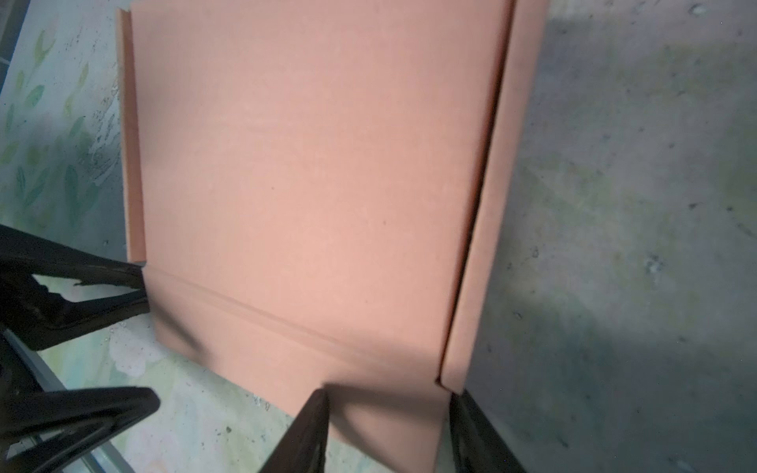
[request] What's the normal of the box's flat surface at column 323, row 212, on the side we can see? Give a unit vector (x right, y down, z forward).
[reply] (-0.42, 0.11, -0.90)
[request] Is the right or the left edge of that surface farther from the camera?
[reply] The left edge
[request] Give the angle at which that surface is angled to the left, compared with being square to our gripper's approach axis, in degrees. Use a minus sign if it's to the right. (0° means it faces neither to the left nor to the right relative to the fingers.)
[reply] 25
